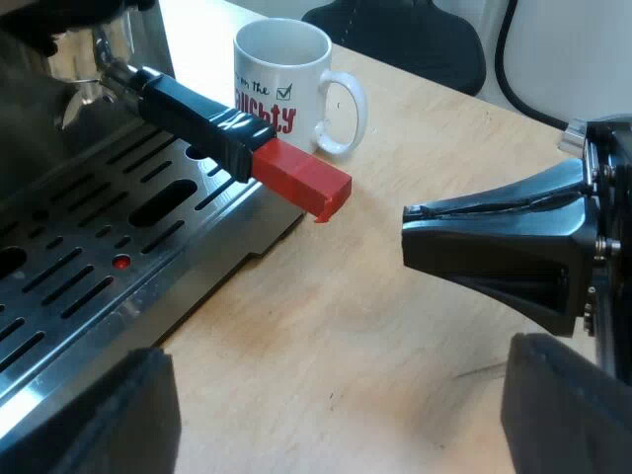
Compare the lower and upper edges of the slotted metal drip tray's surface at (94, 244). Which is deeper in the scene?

upper

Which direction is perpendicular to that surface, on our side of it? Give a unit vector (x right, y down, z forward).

(0.09, -0.70, -0.70)

